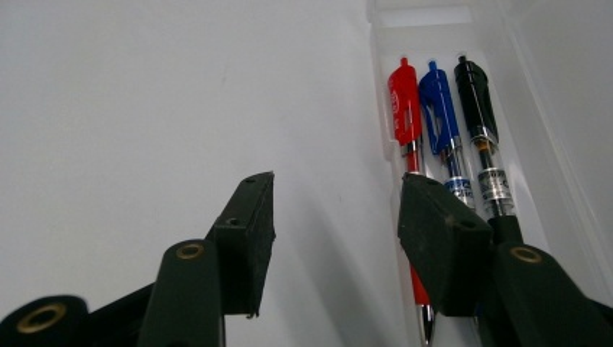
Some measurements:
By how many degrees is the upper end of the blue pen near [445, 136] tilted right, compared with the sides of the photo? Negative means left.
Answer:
-14
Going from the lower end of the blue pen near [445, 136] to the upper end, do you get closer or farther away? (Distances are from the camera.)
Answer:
Farther away
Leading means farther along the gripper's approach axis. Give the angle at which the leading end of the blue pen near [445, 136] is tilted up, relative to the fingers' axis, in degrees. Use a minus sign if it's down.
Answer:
48
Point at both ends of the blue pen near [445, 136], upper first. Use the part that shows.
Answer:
[426, 63] and [464, 210]
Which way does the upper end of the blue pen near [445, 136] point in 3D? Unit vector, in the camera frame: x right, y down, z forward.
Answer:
x=-0.03, y=-0.91, z=0.42
